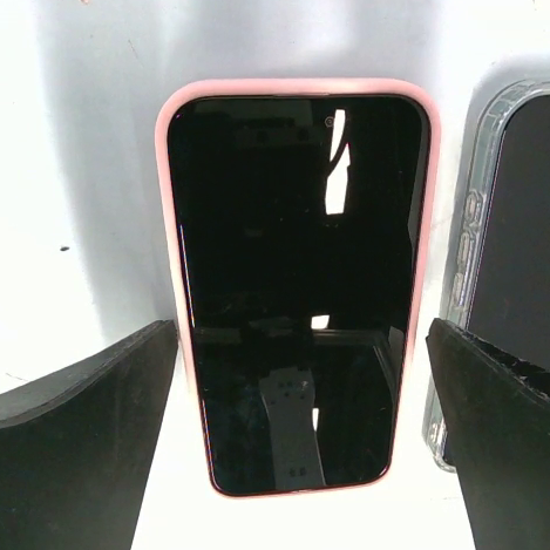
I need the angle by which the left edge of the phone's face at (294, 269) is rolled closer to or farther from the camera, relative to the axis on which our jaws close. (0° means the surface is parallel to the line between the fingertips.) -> 8 deg closer
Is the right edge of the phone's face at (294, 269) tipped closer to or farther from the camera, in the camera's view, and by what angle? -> 7 deg farther
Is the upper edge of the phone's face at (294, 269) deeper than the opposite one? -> no
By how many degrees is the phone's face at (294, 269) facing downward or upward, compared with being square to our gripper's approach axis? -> 25 deg up
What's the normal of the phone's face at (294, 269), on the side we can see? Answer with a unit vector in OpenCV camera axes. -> [0.07, 0.43, -0.90]
